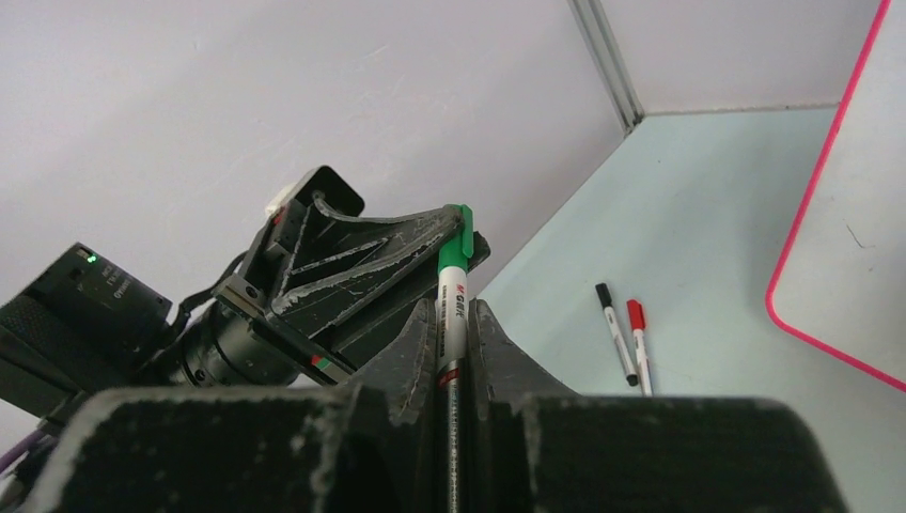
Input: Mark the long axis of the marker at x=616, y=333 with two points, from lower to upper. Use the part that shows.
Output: x=634, y=385 and x=599, y=283
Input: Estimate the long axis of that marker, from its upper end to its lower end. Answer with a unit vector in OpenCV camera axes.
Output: (-0.04, 0.59, -0.81)
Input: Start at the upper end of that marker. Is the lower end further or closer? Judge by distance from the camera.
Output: Closer.
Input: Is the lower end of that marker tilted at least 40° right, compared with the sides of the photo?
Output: No.
